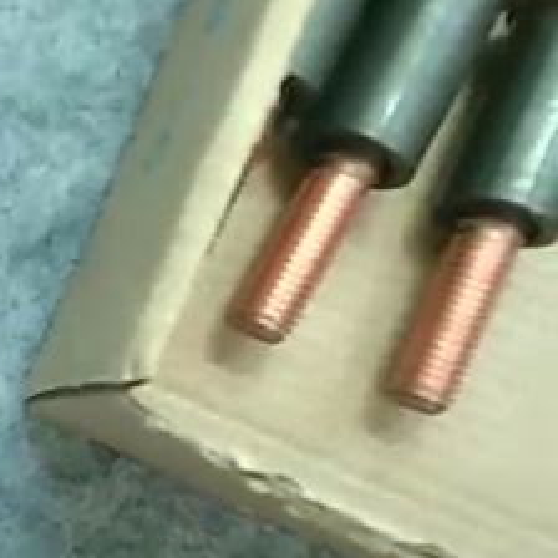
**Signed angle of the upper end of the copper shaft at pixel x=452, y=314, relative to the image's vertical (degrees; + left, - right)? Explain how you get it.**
Ends: upper x=491, y=216; lower x=413, y=409
Result: -22

